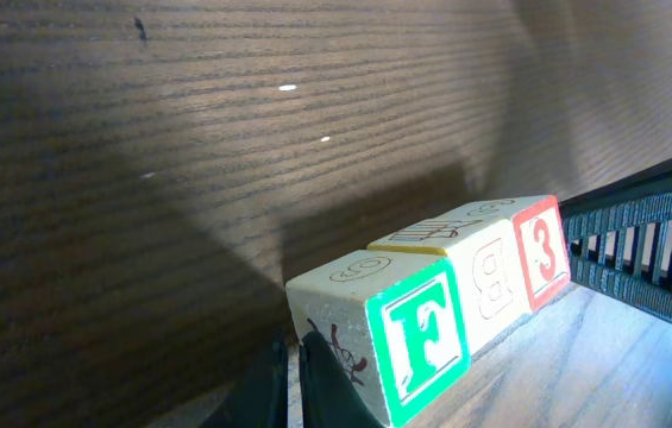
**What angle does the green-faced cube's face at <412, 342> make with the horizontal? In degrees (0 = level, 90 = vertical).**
3°

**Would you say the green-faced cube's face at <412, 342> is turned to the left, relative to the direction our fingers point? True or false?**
false

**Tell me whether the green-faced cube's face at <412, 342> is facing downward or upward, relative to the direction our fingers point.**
up

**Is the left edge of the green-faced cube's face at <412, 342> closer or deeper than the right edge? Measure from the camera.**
closer

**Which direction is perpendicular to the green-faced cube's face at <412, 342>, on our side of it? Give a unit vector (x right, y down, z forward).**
x=0.61, y=-0.06, z=-0.79

